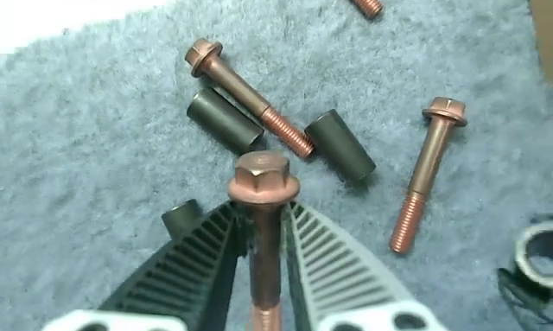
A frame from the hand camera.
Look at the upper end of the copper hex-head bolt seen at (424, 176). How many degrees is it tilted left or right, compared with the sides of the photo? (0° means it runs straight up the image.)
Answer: 20° right
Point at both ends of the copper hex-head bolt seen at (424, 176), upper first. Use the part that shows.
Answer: (452, 99) and (397, 253)
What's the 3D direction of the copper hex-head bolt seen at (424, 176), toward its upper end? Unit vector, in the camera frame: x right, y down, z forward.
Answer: (0.33, -0.94, -0.08)
